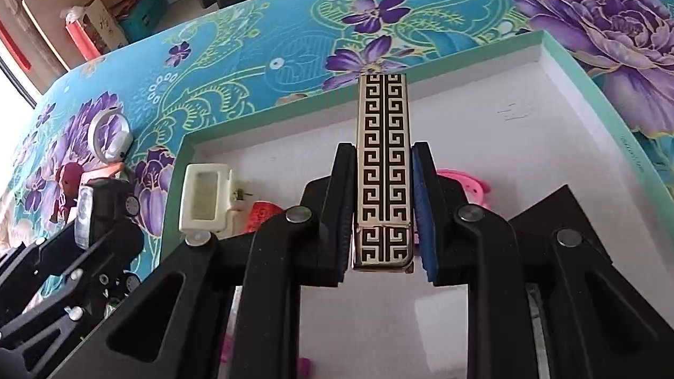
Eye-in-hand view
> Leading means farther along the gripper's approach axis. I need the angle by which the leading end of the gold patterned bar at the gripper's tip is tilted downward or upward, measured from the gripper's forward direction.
Up by 36 degrees
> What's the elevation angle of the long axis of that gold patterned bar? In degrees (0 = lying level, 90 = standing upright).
6 degrees
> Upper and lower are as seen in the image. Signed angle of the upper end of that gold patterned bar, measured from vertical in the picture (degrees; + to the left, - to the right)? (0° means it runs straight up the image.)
0
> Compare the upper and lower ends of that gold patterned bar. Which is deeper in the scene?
Upper
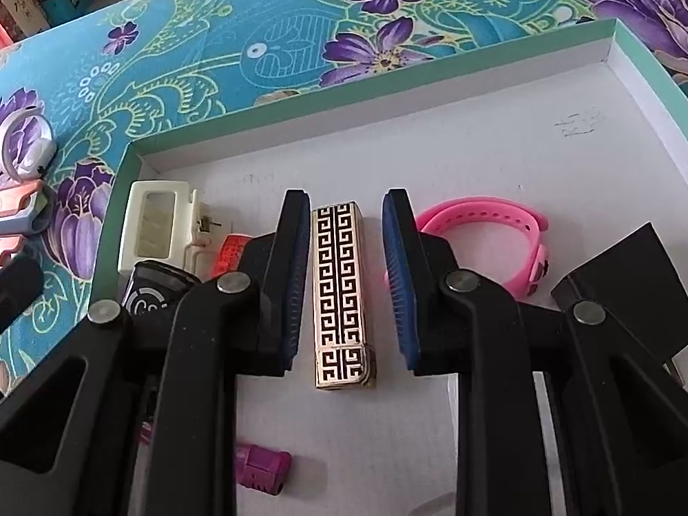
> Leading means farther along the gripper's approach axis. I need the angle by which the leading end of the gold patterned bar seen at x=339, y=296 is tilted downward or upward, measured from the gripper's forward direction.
Up by 30 degrees
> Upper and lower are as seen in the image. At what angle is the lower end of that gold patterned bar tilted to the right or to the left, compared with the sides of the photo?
Right by 4 degrees
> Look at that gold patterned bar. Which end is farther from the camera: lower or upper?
Upper
